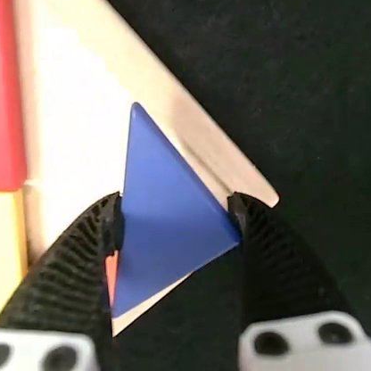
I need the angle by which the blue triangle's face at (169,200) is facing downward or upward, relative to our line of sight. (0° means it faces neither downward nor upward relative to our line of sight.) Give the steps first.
Normal (right, down, forward): [-0.14, 0.26, -0.96]
Result: down by 17 degrees
